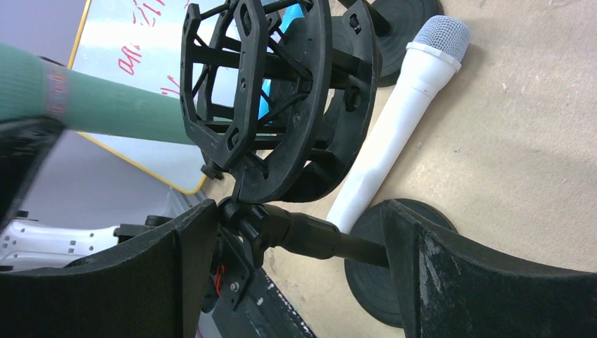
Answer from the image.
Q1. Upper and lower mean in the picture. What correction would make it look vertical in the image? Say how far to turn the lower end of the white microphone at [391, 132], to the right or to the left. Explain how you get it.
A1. Ends: lower [337, 229]; upper [454, 18]
Result: turn it to the right by 29°

